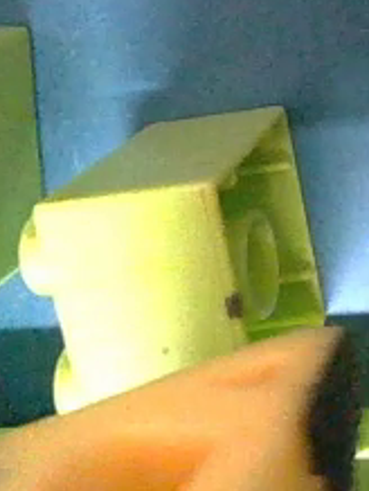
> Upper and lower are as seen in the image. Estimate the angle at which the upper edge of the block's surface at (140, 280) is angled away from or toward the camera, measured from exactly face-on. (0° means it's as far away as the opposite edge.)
toward by 23 degrees
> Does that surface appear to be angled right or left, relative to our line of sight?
left
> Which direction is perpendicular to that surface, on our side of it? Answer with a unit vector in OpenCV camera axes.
[-0.26, 0.34, -0.90]
